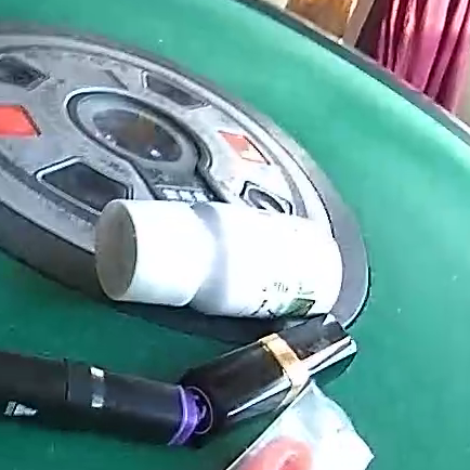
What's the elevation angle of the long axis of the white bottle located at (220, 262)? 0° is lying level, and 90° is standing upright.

2°

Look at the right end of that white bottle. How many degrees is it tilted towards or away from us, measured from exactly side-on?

34° away from us

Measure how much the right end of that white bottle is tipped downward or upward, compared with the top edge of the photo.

9° downward

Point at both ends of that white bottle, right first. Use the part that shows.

(342, 283) and (96, 246)

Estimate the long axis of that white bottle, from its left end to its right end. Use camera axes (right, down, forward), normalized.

[0.83, 0.11, 0.55]

